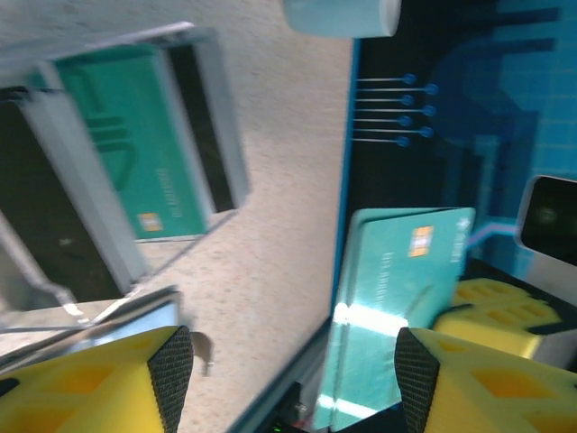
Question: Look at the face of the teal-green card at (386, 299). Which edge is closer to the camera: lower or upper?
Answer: upper

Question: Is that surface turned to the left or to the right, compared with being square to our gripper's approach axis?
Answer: right

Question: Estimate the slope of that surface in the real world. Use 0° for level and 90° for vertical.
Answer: 38 degrees

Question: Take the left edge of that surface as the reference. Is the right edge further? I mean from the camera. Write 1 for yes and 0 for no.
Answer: 1

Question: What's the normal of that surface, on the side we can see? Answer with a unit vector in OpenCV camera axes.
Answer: [0.45, 0.29, -0.84]

